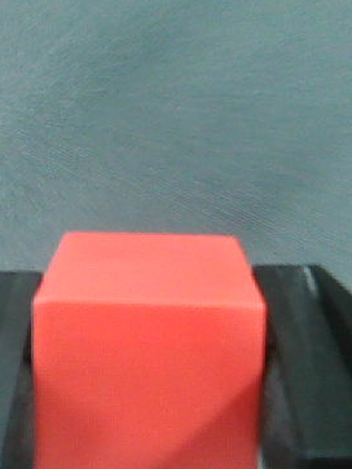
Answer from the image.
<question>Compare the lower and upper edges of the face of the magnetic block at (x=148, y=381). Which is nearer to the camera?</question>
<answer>the upper edge</answer>
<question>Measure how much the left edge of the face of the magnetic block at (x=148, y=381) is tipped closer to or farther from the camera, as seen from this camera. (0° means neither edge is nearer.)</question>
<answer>closer to the camera by 1°</answer>
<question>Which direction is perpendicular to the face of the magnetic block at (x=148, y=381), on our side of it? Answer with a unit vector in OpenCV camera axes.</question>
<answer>[0.06, 0.36, -0.93]</answer>
